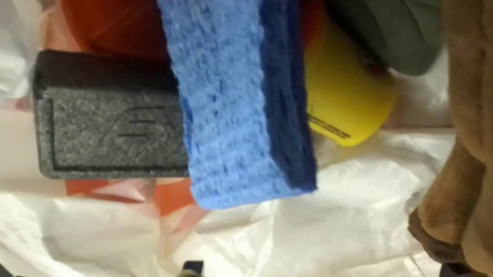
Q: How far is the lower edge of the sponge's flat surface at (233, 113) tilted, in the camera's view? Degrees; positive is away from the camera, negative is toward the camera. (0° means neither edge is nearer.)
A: 3
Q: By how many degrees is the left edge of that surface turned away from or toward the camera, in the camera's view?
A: 54 degrees away from the camera
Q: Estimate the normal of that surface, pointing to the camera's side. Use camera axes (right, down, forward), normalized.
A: x=-0.79, y=0.06, z=-0.61
